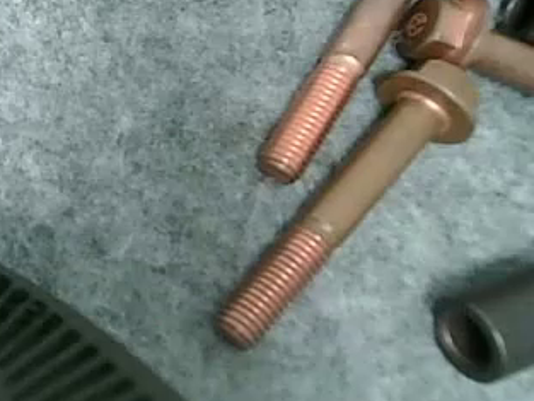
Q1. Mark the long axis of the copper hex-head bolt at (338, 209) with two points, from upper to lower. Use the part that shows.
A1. (458, 67) and (227, 339)

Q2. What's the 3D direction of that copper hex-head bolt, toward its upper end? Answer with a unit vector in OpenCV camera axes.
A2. [0.60, -0.72, 0.36]

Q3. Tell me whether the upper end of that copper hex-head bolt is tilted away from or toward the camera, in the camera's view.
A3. Away

